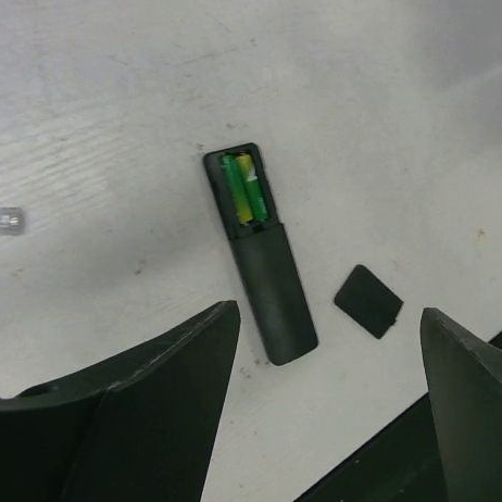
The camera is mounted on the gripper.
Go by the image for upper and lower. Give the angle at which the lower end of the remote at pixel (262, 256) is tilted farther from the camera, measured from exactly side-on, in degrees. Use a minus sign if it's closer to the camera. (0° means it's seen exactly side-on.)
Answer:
12
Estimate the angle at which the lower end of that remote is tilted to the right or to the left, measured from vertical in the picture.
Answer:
16° right
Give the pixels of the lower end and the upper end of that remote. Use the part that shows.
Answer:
(294, 360) and (231, 147)
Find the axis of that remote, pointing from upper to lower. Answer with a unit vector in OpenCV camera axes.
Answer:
[0.28, 0.94, 0.18]
